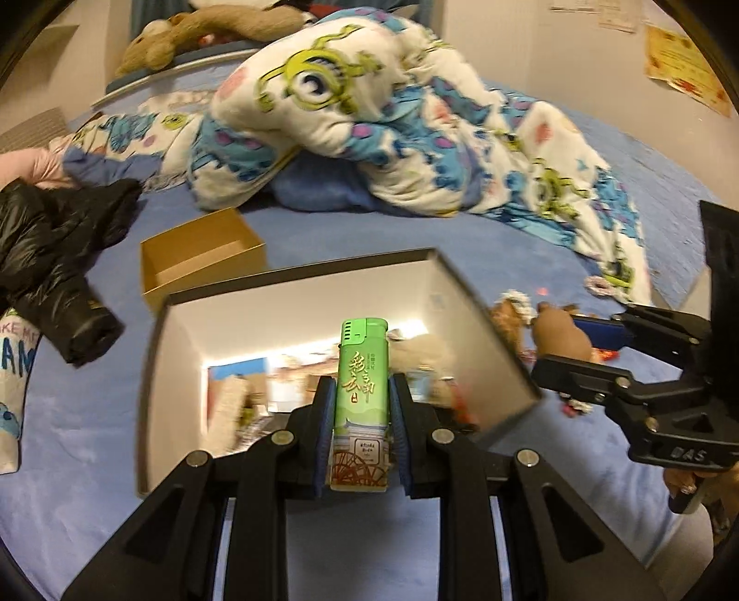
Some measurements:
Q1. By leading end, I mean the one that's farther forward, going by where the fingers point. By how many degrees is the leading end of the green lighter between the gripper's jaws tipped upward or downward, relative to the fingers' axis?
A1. up by 36°

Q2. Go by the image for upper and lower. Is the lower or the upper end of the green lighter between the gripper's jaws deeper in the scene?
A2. upper

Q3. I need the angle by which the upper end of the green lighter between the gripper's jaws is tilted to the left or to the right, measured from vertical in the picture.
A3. right by 2°

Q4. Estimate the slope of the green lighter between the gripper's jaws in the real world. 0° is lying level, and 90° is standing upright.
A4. 6°

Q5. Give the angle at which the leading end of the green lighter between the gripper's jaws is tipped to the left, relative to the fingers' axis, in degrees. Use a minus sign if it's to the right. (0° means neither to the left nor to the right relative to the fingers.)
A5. -3

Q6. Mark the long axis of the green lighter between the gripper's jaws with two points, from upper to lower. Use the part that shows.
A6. x=364, y=317 and x=358, y=491

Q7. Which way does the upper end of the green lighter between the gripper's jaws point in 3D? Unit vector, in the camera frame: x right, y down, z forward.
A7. (0.02, -0.76, 0.65)

